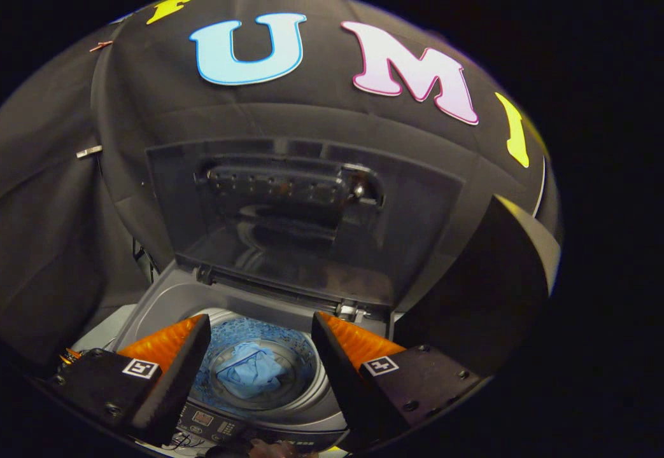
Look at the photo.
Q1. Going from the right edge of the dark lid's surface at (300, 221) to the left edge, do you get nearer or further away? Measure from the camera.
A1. Further away.

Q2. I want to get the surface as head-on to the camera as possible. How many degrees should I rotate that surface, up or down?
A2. Turn it 28° up.

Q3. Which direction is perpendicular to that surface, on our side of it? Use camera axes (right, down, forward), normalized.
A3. (-0.10, 0.49, -0.87)

